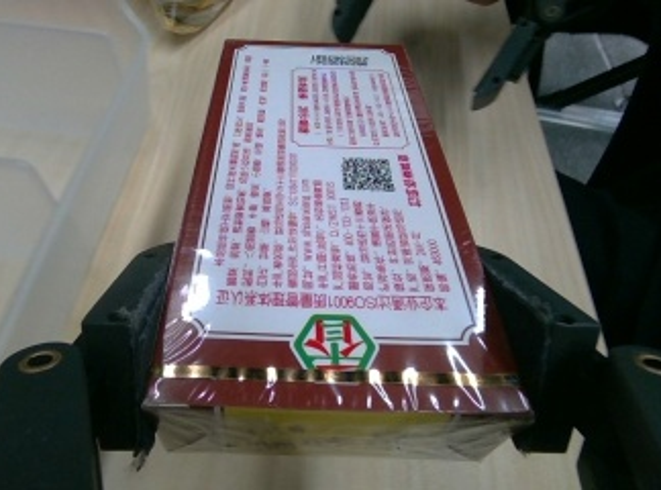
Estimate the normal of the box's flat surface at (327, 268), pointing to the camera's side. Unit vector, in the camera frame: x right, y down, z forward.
[0.12, -0.63, -0.77]
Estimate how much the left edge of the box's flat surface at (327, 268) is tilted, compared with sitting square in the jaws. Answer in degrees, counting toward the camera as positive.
2
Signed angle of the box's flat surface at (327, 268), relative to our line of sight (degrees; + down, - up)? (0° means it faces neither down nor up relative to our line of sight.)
-36
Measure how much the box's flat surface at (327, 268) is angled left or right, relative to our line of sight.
8 degrees right
